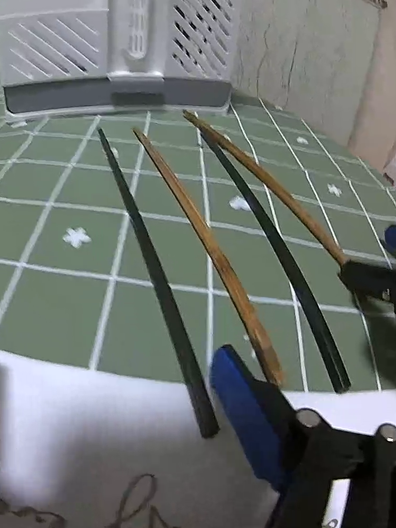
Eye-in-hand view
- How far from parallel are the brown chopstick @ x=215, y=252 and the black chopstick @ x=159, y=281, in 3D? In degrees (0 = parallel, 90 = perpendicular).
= 1 degree
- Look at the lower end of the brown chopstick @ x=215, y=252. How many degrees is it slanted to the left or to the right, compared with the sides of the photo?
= To the right by 29 degrees
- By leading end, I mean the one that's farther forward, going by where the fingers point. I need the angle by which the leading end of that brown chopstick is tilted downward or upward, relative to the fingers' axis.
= Upward by 33 degrees
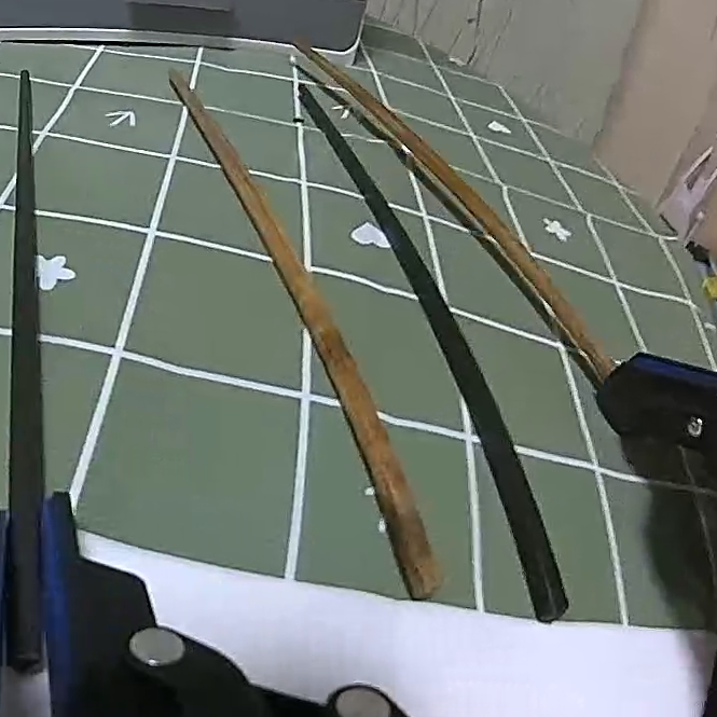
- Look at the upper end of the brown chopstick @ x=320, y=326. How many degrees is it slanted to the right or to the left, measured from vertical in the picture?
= To the left by 26 degrees
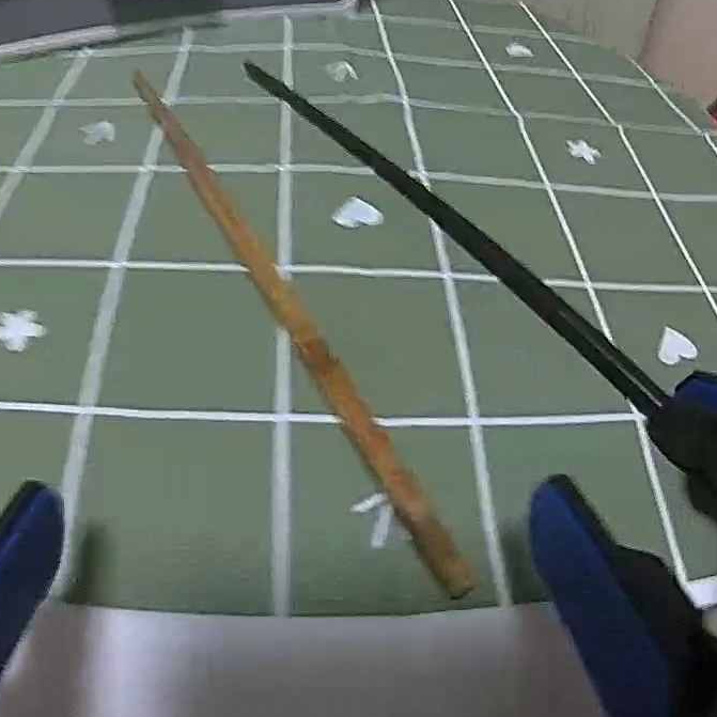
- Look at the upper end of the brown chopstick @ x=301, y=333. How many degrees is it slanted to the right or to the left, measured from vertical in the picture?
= To the left by 32 degrees
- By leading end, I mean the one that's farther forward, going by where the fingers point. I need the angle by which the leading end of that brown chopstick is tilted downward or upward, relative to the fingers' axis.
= Upward by 34 degrees
